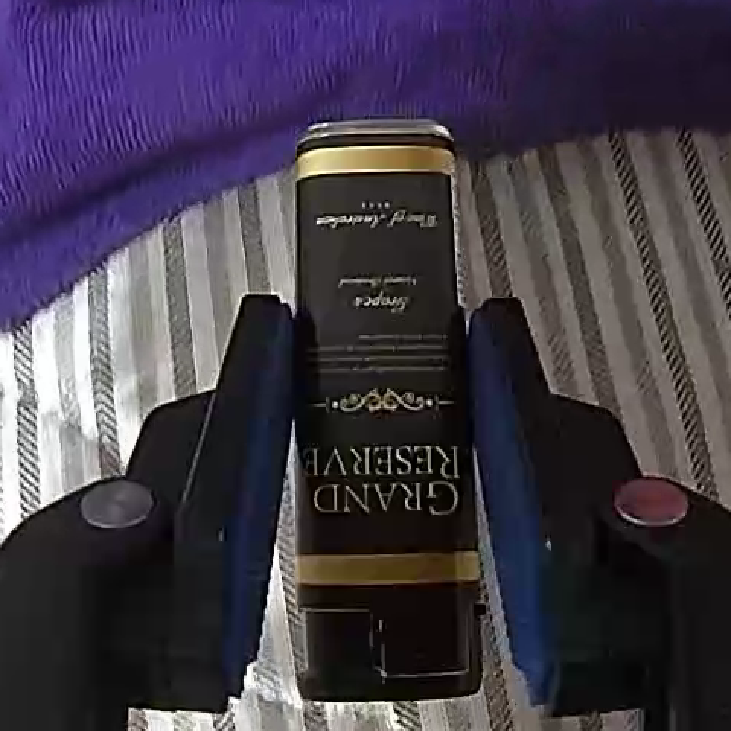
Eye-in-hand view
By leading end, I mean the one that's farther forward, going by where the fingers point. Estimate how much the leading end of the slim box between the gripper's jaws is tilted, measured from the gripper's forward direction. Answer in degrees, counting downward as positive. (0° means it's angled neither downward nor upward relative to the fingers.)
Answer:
-48
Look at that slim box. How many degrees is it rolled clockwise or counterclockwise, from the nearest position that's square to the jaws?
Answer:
3° counterclockwise
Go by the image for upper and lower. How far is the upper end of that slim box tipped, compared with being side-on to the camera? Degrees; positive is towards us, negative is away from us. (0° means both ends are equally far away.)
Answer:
-7
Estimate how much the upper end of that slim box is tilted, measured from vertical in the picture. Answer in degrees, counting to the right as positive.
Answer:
-2
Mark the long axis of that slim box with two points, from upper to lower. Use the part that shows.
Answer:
(371, 122) and (395, 702)
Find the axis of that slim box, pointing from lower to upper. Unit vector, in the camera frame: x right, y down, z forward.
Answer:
[-0.04, -0.99, 0.16]
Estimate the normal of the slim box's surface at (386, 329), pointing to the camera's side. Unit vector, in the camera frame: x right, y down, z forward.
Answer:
[-0.04, -0.19, -0.98]
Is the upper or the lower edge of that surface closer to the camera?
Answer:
the lower edge
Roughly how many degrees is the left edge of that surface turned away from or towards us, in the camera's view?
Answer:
1° away from us
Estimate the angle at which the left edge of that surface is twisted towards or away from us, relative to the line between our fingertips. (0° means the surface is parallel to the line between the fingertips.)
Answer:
2° away from us
